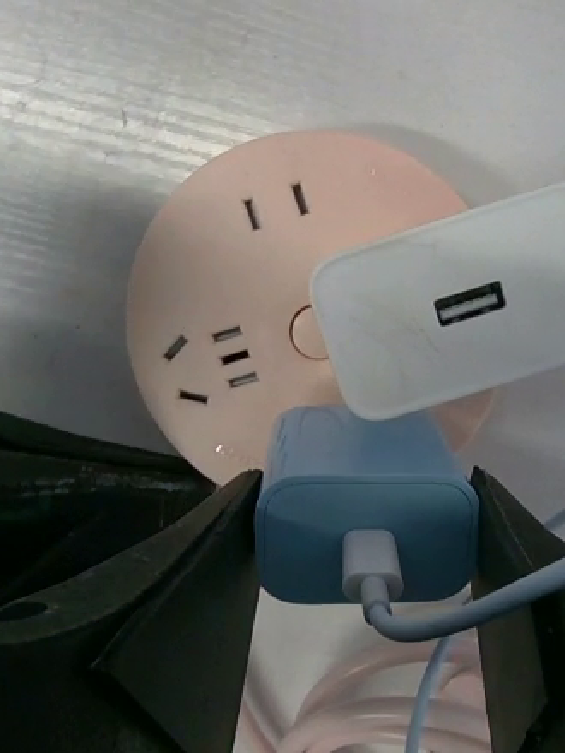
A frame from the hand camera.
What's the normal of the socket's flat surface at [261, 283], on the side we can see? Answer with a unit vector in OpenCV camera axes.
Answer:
(-0.17, 0.16, -0.97)
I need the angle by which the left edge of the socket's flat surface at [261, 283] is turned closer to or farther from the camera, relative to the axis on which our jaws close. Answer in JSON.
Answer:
{"direction": "none", "degrees": 0}
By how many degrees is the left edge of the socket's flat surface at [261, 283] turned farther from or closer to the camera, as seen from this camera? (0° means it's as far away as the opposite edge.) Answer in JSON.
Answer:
{"direction": "farther", "degrees": 12}
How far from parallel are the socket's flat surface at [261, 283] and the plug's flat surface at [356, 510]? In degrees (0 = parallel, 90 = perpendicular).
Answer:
7°
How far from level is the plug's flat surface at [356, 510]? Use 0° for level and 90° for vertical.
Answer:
5°
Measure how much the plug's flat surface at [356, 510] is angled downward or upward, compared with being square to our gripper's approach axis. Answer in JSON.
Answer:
{"direction": "up", "degrees": 38}
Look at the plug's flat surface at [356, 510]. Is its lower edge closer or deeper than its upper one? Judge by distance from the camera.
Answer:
deeper
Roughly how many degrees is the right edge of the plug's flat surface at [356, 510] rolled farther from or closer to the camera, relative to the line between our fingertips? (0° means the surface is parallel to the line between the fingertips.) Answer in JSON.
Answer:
{"direction": "farther", "degrees": 6}
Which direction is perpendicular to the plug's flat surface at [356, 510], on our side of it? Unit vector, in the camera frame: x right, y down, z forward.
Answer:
(-0.06, 0.17, -0.98)
